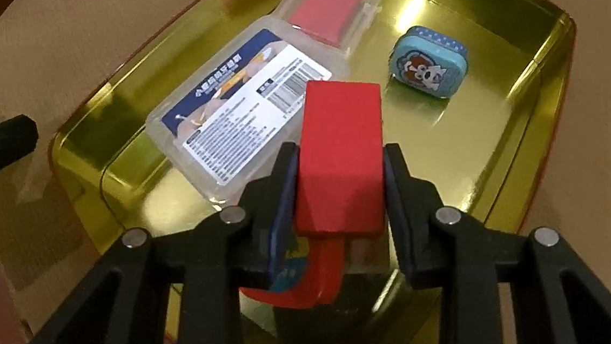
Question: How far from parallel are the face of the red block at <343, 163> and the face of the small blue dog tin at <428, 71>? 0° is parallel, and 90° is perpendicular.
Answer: 79°

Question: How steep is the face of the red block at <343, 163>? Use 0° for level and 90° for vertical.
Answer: 3°

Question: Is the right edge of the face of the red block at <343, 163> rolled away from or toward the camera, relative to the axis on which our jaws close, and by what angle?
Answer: 0°

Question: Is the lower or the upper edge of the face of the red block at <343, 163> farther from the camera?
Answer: upper

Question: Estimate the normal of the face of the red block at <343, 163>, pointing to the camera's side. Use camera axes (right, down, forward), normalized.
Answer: (-0.10, -0.31, -0.95)

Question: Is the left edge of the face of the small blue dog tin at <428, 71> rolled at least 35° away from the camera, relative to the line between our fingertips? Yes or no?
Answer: no

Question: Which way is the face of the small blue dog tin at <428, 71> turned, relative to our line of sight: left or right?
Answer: left

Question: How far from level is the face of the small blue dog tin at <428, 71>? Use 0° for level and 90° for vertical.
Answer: 76°

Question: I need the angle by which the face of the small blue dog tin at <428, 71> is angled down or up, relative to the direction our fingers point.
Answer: down by 26°

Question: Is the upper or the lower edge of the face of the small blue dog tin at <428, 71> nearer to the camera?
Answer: upper

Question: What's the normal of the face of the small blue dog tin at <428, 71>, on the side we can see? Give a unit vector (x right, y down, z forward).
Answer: (-0.47, 0.78, -0.41)

